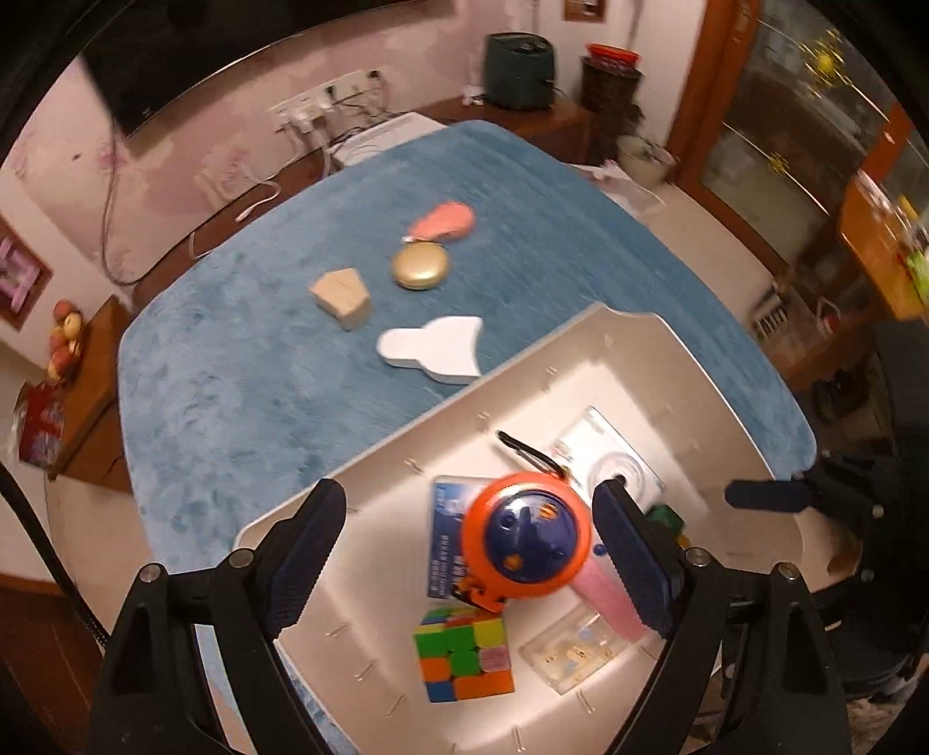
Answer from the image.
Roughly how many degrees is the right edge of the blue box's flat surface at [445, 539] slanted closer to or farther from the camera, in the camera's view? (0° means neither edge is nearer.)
Closer by 6 degrees.
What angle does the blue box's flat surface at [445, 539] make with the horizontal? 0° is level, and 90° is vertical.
0 degrees.
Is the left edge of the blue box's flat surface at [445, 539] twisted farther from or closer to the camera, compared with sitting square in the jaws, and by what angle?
Farther by 3 degrees.
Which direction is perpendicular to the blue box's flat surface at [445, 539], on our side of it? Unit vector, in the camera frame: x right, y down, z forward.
[-0.05, -0.38, -0.92]
